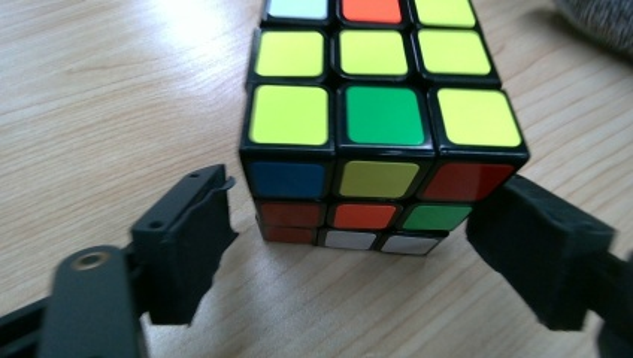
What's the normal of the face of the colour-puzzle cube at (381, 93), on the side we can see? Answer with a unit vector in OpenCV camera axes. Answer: (0.01, -0.45, -0.89)
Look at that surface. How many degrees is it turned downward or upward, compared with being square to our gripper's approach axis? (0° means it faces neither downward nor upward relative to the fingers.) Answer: Up by 45 deg.
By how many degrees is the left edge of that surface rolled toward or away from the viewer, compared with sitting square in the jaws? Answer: 0 deg.
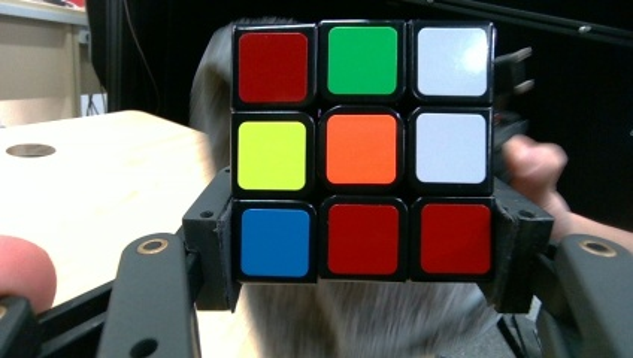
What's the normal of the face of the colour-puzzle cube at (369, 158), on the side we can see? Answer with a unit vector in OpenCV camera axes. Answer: (-0.04, 0.07, -1.00)
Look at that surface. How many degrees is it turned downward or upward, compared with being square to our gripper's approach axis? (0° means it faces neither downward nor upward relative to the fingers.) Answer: Up by 14 deg.
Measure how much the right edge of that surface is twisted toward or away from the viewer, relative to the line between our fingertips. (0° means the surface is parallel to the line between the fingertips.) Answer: Toward by 3 deg.
